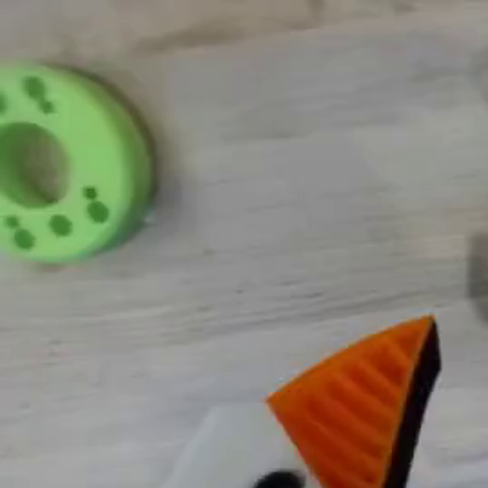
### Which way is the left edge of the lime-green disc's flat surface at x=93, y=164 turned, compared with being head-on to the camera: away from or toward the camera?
away

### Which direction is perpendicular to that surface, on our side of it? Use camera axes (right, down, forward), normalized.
[-0.43, 0.13, -0.89]

